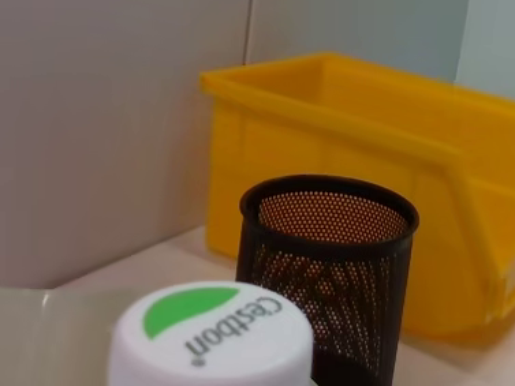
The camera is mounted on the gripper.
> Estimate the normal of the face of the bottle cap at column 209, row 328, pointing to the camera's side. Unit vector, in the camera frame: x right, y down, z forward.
x=0.08, y=-0.92, z=-0.38
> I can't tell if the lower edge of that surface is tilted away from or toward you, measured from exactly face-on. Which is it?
toward
